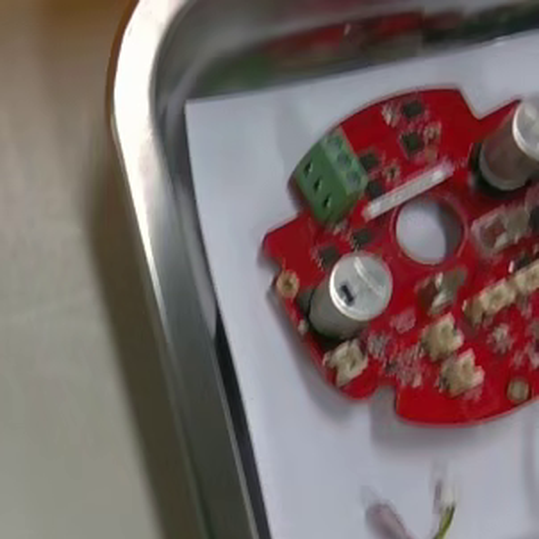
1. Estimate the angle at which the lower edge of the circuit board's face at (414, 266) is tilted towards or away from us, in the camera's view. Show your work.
Normal (right, down, forward): [0.28, -0.40, -0.87]
Result: towards us by 25°
